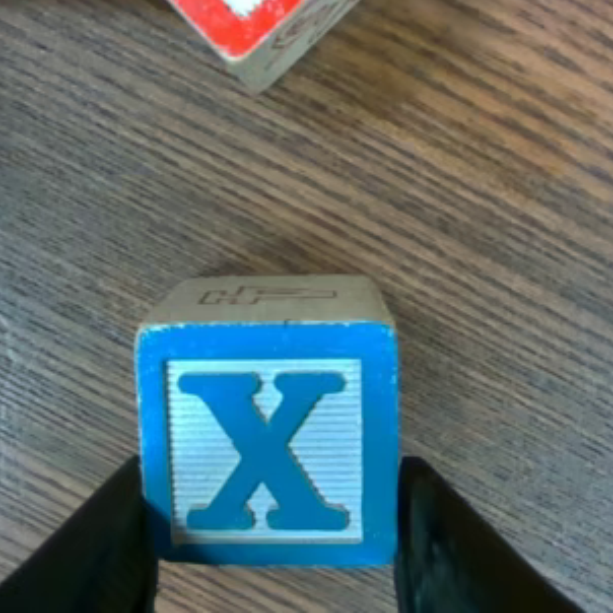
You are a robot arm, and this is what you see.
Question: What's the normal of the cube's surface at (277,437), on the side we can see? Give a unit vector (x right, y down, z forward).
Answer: (0.00, 0.20, -0.98)

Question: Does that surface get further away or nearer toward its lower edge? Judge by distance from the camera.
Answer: further away

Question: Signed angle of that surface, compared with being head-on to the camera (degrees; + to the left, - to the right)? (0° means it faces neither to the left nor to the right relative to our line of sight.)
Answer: 3

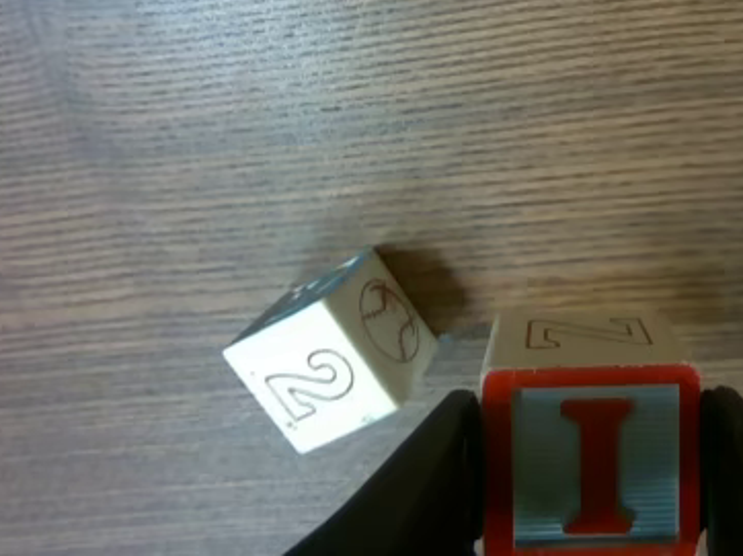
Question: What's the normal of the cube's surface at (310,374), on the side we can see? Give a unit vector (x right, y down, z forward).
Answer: (-0.36, 0.41, -0.84)

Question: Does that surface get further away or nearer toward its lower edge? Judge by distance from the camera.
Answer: further away

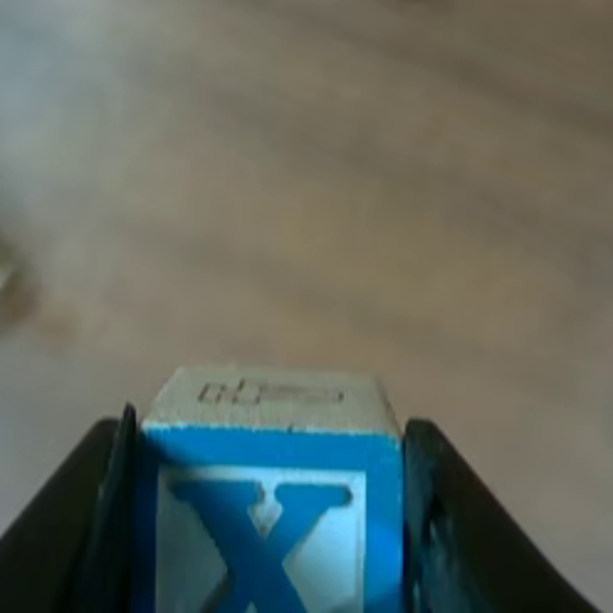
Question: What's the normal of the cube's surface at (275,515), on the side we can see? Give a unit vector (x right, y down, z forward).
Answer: (0.07, 0.20, -0.98)

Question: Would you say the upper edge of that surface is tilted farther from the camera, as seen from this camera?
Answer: no

